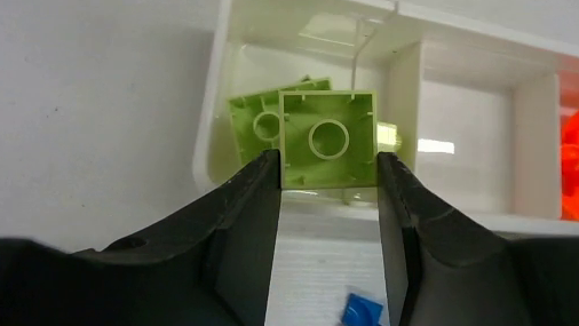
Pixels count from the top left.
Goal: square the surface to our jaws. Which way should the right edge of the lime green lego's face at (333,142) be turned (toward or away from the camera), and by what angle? Turn it toward the camera by 1°
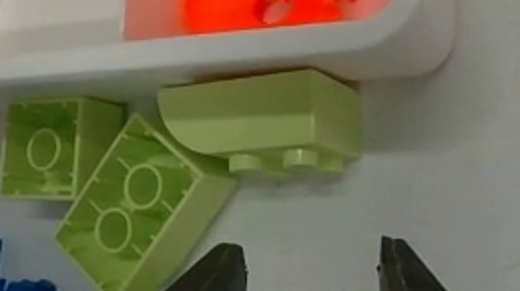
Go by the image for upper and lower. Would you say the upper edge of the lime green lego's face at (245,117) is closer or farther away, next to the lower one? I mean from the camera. Farther away
